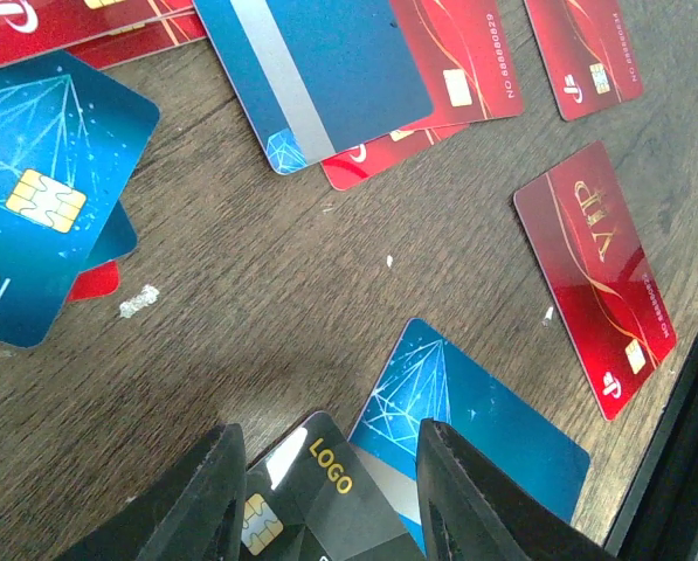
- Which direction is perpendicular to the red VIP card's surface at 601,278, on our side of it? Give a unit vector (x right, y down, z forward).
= [0.49, -0.08, -0.87]
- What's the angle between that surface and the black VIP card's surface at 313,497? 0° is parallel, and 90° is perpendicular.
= 0°
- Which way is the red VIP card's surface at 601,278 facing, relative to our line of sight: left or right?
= right
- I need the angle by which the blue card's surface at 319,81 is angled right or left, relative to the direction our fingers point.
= 31° right
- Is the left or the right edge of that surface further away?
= right
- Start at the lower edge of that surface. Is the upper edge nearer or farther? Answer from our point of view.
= farther
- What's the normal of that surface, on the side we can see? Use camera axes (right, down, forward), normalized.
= [0.49, -0.09, -0.86]
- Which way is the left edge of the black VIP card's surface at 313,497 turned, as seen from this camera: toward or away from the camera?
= toward
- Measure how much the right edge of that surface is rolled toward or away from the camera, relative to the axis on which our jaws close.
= 27° away
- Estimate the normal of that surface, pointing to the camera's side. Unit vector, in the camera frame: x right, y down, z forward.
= [0.48, -0.08, -0.87]
